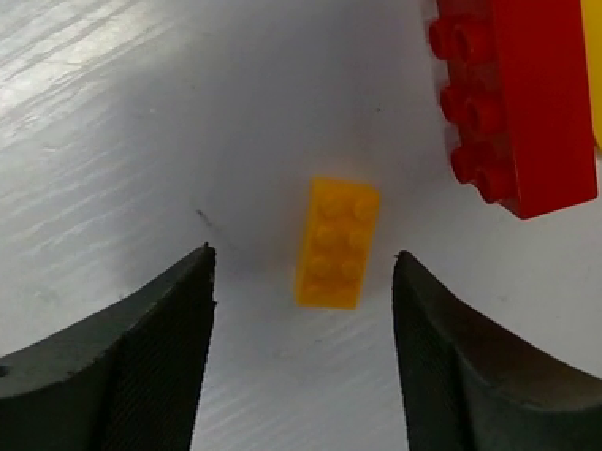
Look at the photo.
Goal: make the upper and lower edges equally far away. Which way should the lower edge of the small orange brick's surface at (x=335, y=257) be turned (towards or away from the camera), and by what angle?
turn it 18° towards the camera

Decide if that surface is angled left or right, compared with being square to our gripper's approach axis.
right

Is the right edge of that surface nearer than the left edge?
no

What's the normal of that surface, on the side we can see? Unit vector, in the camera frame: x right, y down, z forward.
x=0.14, y=0.26, z=-0.96

